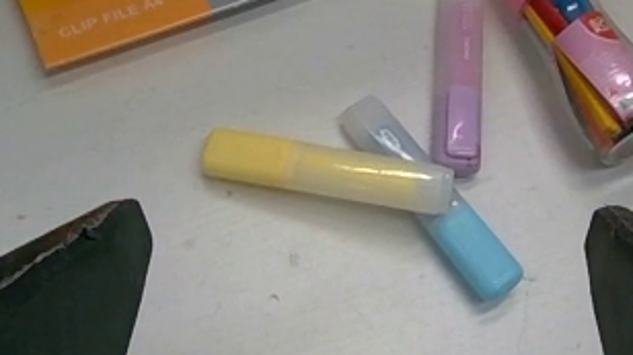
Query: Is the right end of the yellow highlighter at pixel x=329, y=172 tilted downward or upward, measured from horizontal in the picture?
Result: downward
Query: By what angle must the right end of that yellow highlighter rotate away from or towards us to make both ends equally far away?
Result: turn it 9 deg away from us
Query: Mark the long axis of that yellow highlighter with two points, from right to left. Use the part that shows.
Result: x=452, y=195 and x=203, y=149
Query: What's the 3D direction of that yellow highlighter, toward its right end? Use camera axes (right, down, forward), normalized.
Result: (0.97, 0.18, -0.16)
